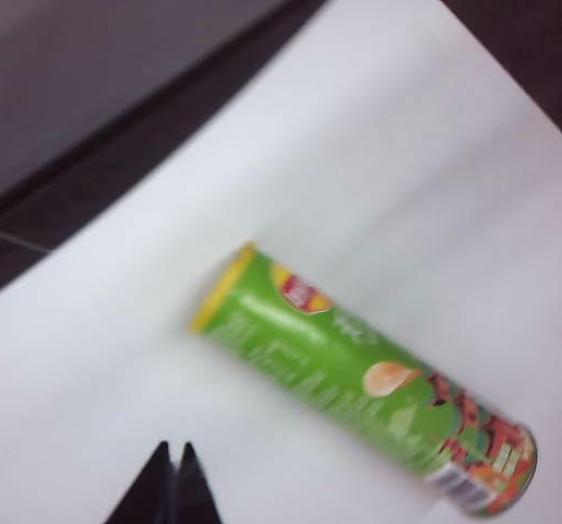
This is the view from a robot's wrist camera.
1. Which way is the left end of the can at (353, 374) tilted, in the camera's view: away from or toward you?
toward me
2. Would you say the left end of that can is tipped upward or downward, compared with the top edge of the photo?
upward
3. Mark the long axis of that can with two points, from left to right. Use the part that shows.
(220, 277) and (520, 496)
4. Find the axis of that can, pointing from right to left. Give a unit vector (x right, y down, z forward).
[-0.80, -0.59, -0.11]
